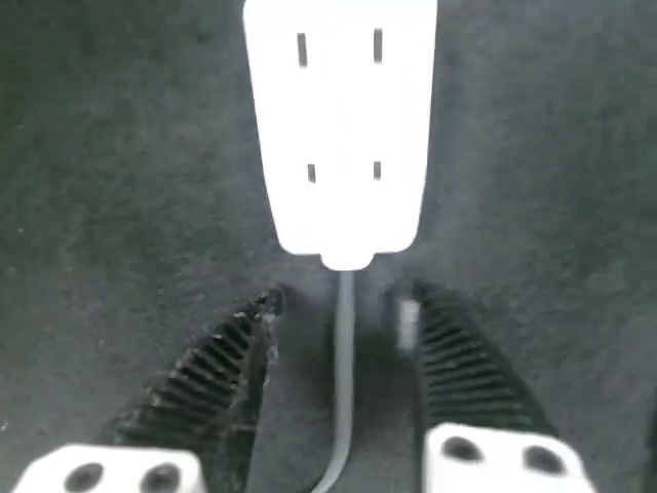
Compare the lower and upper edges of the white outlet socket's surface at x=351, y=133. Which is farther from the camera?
lower
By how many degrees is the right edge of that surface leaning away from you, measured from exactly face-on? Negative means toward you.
5
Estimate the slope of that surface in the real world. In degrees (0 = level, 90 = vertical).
3 deg
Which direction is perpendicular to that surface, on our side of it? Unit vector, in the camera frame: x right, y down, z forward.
(0.04, 0.50, -0.87)
